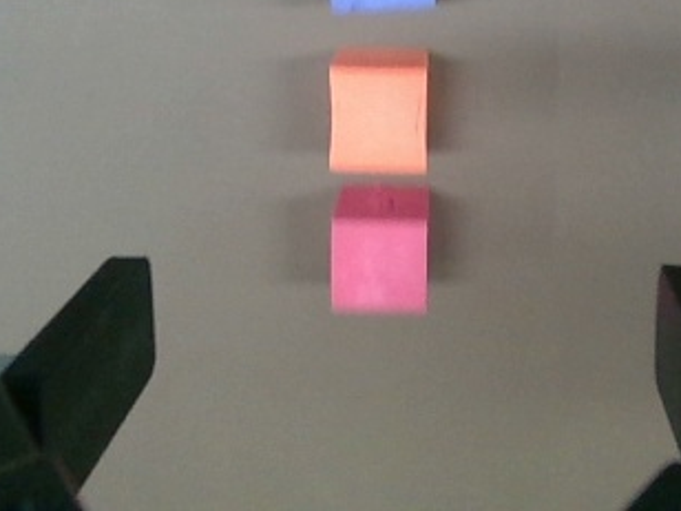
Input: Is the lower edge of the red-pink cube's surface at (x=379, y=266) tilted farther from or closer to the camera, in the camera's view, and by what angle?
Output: 25 deg farther.
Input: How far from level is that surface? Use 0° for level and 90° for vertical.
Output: 1 deg.
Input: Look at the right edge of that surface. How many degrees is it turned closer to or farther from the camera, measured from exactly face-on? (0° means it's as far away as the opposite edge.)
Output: 5 deg closer.
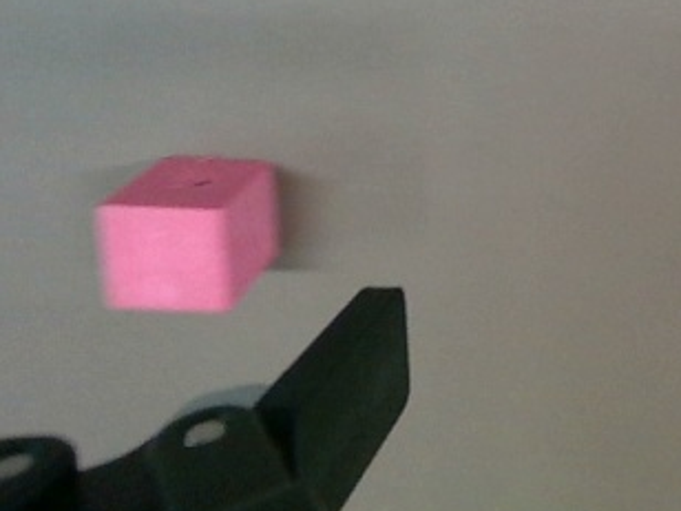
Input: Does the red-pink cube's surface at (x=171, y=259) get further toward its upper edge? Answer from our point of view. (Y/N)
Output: N
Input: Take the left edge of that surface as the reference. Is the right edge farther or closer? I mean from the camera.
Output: Closer.
